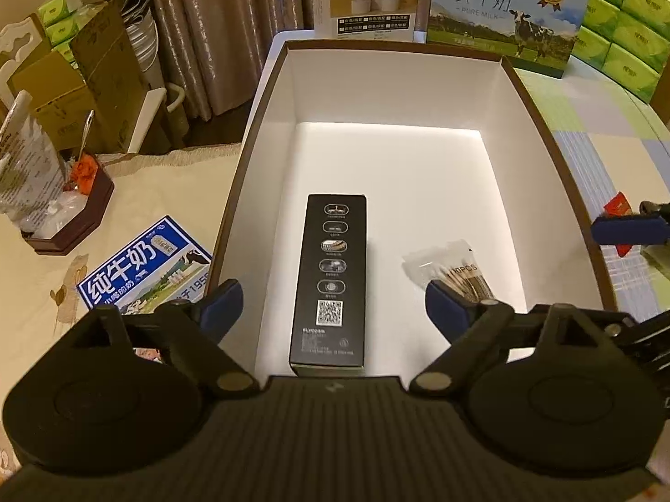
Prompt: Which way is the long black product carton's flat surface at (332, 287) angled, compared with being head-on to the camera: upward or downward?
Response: Up

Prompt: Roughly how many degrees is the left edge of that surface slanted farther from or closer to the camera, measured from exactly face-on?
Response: Closer by 2°

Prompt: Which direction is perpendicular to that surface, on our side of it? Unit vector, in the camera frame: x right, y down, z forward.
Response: [0.03, -0.48, -0.88]

